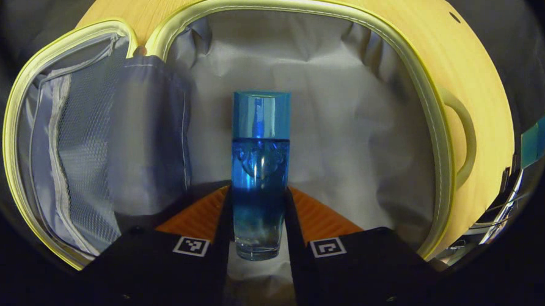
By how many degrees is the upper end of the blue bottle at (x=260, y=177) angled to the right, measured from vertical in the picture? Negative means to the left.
1
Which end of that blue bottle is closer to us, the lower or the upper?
The upper end.
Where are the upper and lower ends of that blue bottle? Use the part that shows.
(x=262, y=91) and (x=258, y=260)
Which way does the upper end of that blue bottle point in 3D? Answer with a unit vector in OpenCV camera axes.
x=0.02, y=-0.98, z=-0.20
